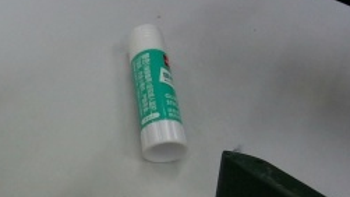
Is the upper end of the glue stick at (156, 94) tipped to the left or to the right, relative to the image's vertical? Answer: To the left.
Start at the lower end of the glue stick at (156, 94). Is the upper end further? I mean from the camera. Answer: Yes.
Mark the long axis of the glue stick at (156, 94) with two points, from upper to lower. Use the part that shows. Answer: (143, 25) and (168, 161)
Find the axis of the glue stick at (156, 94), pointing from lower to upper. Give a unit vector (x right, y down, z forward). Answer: x=-0.18, y=-0.78, z=0.60
